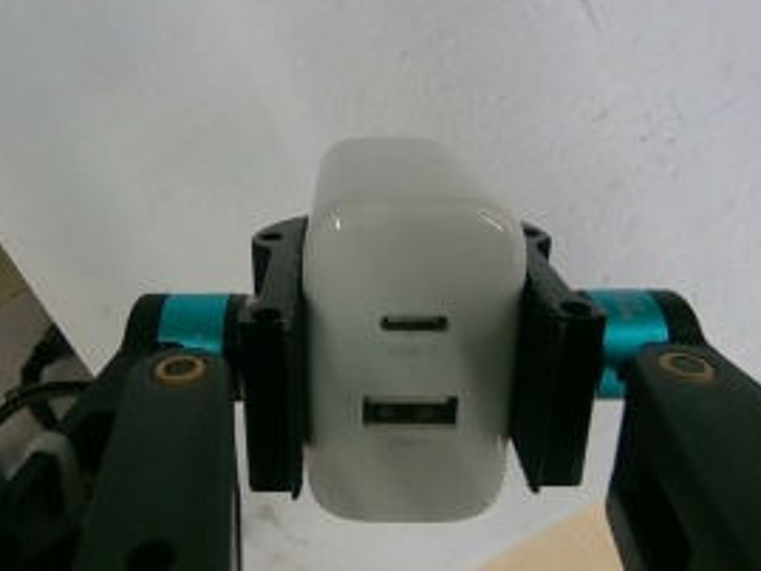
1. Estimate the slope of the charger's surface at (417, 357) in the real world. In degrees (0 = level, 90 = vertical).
9 degrees
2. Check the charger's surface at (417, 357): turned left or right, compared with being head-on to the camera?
Right
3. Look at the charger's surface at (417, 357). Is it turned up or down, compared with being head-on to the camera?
Down
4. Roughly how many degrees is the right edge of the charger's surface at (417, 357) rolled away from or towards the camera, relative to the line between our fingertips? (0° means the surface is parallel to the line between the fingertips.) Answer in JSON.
{"direction": "none", "degrees": 0}
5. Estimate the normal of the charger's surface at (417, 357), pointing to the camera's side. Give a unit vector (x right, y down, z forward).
x=0.08, y=0.38, z=-0.92
